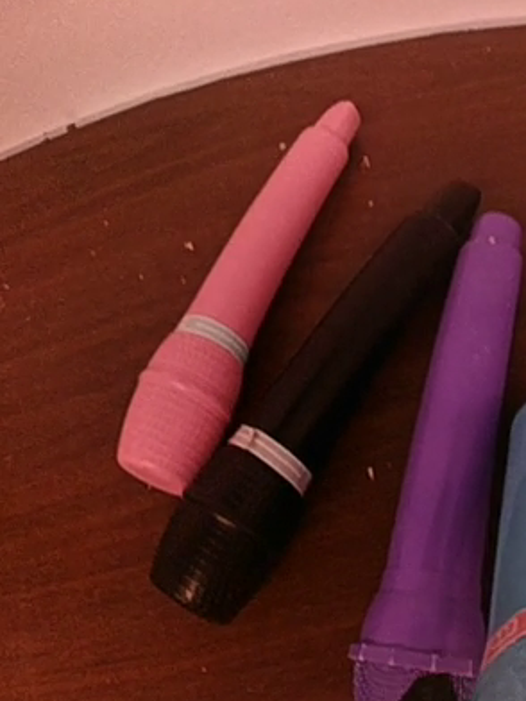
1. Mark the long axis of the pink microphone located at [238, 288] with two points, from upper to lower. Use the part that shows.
[350, 102] and [151, 487]
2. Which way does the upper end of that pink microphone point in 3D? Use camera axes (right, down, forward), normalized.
x=0.37, y=-0.81, z=0.45
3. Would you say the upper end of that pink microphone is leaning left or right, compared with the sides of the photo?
right
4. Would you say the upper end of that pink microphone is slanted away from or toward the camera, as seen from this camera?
away
